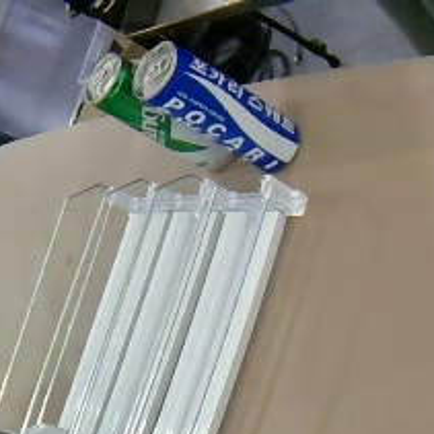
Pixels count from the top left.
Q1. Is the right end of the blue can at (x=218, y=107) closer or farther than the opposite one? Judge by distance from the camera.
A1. Farther

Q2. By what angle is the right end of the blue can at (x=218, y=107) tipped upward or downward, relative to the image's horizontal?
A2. Down by 32 degrees

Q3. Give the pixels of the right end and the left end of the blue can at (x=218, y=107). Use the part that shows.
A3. (x=293, y=157) and (x=140, y=61)

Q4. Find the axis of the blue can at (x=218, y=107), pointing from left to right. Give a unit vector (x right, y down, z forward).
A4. [0.73, 0.40, 0.56]

